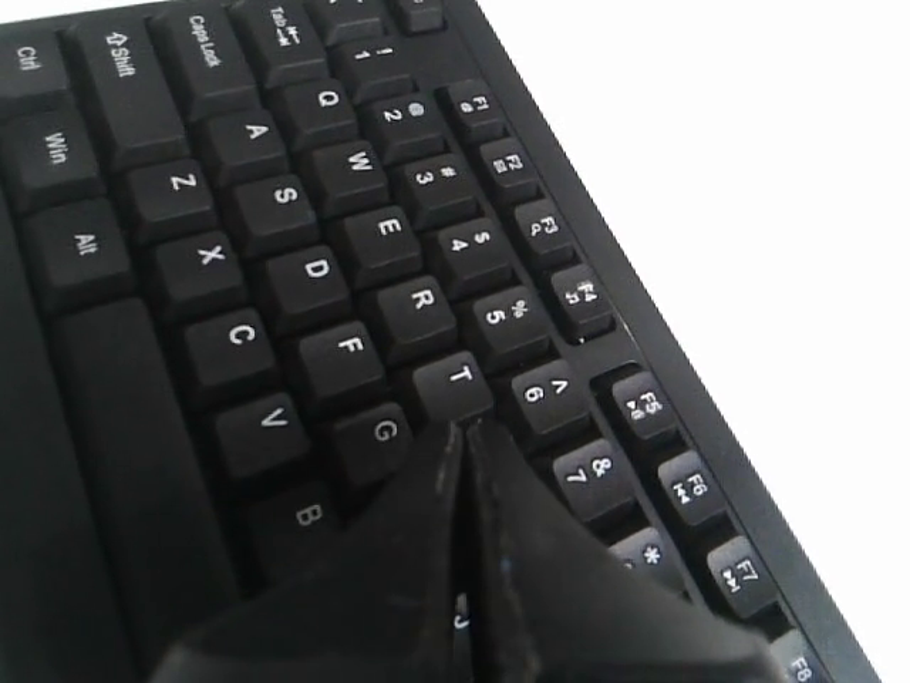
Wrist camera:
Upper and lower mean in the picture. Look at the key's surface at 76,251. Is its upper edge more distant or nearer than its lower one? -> More distant
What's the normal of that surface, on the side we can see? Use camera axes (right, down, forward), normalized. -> [0.19, -0.39, -0.90]
